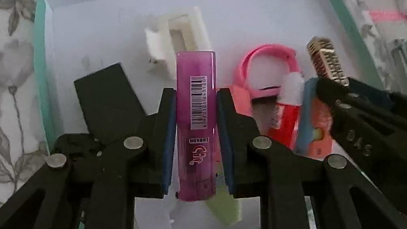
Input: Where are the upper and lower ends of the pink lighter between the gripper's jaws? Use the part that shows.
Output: [195, 51] and [196, 201]
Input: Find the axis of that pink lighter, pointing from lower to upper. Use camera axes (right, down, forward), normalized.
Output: [-0.01, -0.99, -0.14]
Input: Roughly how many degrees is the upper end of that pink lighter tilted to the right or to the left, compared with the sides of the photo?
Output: 0°
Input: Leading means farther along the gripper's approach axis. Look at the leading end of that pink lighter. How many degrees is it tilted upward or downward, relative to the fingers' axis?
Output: 64° up
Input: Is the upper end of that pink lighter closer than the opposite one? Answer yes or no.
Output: Yes
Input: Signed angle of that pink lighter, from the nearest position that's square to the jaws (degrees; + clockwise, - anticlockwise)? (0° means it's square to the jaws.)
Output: -1
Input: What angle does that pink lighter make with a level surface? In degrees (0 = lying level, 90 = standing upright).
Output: 16°
